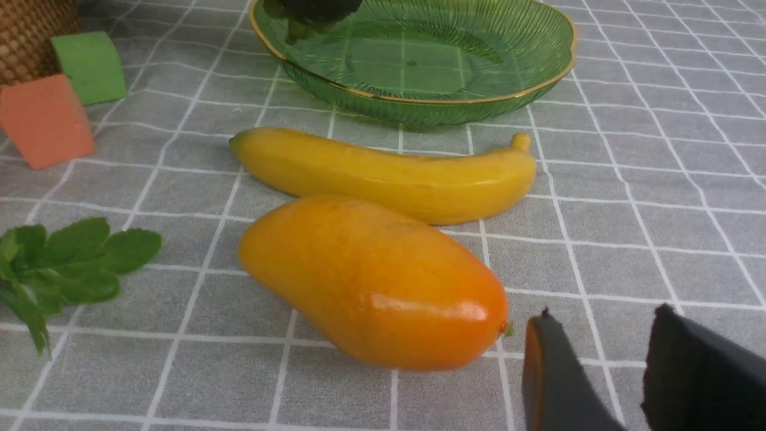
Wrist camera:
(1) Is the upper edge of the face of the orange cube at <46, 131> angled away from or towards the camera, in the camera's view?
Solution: towards
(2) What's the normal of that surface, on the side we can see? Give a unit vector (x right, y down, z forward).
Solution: (0.56, 0.64, -0.53)
